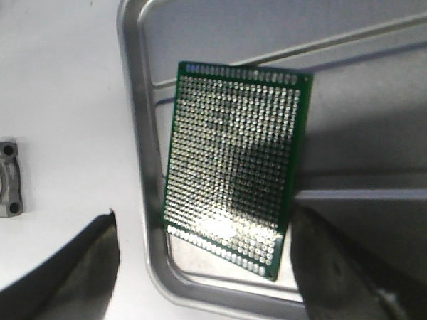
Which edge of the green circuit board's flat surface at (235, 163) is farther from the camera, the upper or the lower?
lower
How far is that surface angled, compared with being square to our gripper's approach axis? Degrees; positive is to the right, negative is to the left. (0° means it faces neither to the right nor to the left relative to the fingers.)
-36
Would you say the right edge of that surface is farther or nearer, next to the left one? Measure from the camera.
nearer
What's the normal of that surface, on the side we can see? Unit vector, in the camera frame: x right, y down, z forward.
(-0.55, 0.12, -0.83)
